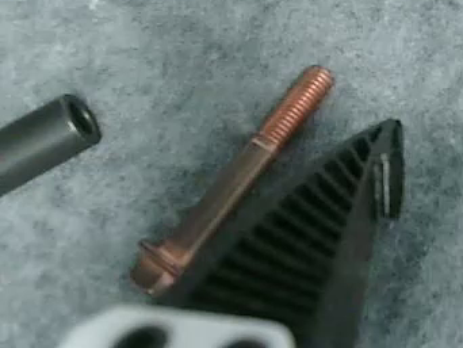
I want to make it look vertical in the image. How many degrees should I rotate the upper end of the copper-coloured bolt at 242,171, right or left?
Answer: turn it 39° left
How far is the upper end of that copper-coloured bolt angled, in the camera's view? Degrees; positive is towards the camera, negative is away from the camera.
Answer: -3
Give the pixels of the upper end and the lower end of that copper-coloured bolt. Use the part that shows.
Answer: 325,69 and 145,290
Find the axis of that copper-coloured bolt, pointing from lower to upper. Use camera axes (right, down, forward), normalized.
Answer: (0.61, -0.79, 0.04)
